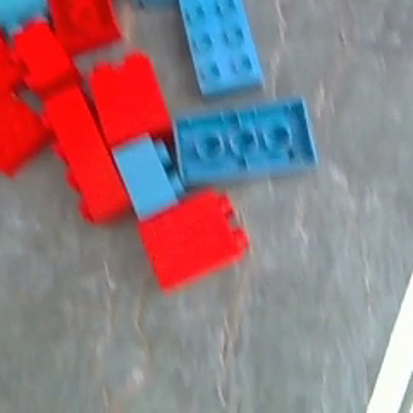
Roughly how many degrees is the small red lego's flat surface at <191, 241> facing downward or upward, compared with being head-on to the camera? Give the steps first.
Normal (right, down, forward): x=-0.06, y=-0.11, z=-0.99
Result: 4° upward

